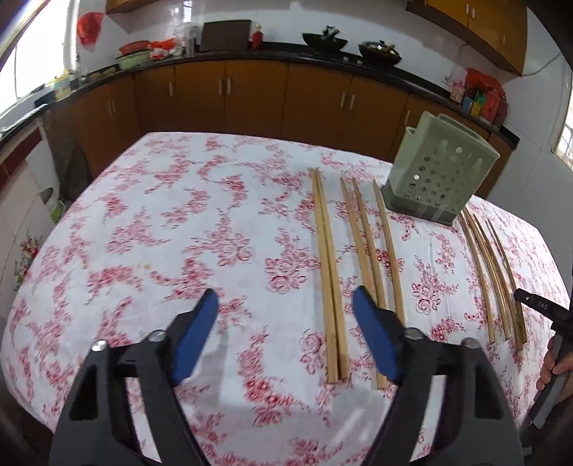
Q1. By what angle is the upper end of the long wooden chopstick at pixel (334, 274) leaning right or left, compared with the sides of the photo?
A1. left by 7°

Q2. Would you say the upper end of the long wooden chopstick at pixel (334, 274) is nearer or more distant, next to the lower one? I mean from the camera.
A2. more distant

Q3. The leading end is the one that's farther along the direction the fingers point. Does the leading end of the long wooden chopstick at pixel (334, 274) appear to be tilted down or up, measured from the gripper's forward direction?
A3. up

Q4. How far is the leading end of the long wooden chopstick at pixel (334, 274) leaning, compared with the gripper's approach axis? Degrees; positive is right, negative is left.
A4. 1

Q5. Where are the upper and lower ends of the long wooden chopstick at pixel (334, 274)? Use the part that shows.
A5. (317, 169) and (344, 379)

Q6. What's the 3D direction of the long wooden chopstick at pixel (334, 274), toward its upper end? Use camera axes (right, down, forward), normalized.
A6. [0.01, -0.74, 0.67]

